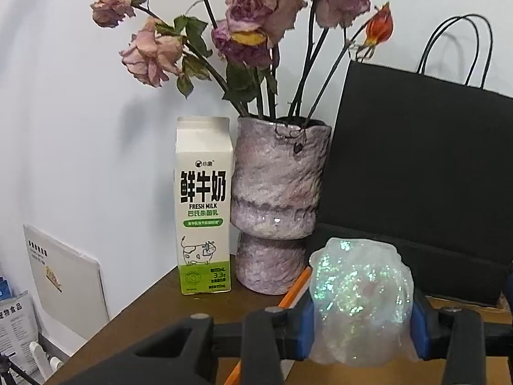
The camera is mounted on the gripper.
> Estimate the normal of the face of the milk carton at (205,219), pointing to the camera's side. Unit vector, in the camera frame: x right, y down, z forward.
[0.23, 0.29, -0.93]
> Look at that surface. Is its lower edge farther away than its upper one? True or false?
true
